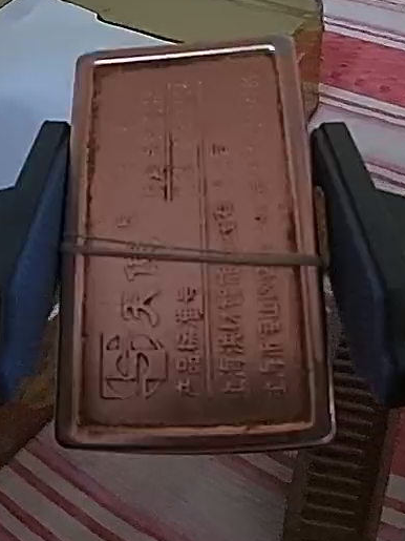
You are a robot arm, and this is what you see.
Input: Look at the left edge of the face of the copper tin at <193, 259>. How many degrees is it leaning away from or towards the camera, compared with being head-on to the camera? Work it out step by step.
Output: Normal (right, down, forward): [-0.09, -0.27, -0.96]
Result: 6° away from the camera
